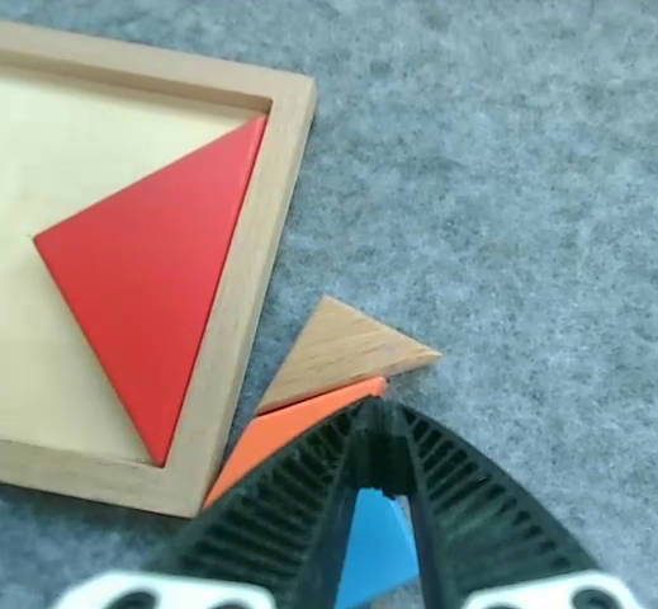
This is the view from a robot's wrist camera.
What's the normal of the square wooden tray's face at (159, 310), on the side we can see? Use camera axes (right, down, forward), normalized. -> (-0.10, -0.26, -0.96)
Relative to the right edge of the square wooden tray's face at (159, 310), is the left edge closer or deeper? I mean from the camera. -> Deeper
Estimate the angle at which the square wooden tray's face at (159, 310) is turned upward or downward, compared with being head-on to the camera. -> 16 degrees up
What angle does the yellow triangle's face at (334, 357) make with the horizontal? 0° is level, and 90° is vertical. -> 3 degrees
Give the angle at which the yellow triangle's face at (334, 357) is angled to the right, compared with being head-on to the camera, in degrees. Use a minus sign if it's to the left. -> -8
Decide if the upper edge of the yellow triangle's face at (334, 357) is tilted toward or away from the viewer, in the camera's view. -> Away
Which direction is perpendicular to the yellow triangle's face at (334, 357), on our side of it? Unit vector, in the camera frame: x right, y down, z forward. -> (-0.14, -0.28, -0.95)
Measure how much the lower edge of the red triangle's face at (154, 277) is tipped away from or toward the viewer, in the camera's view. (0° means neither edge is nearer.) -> 19 degrees toward
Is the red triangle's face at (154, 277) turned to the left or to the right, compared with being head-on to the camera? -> Left
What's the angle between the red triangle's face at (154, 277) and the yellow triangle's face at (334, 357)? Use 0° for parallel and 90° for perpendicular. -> 3 degrees
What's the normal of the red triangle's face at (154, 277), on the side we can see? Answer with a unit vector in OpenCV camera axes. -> (-0.10, -0.26, -0.96)
